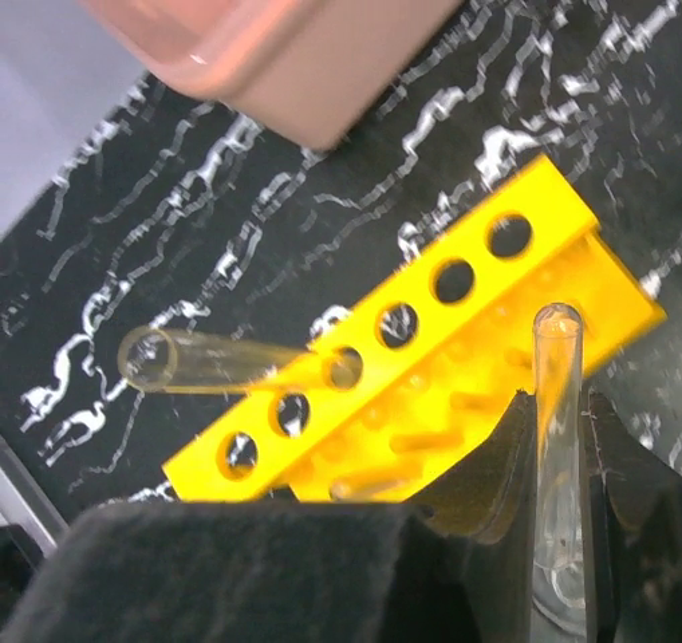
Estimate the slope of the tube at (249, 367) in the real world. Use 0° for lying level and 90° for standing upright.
85 degrees

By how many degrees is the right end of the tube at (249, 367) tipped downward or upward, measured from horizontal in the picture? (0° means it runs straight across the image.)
downward by 4 degrees

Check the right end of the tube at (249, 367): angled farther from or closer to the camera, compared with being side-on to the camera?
farther from the camera

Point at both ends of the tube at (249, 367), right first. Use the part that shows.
(361, 374) and (117, 358)

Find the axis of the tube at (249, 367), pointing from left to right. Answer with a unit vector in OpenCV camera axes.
[0.46, 0.12, 0.88]

